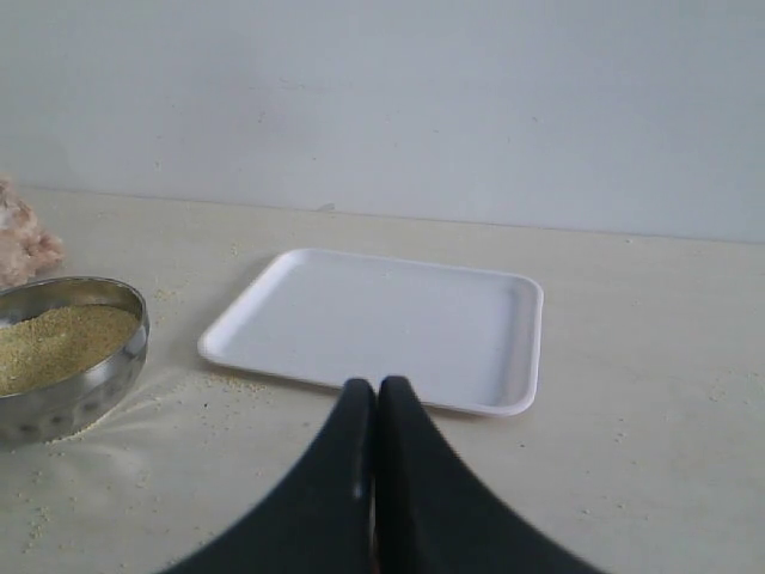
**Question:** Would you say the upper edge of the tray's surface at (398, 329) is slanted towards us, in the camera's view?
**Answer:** No

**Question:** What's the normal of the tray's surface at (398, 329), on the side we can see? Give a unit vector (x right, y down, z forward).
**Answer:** (-0.01, -0.86, -0.51)

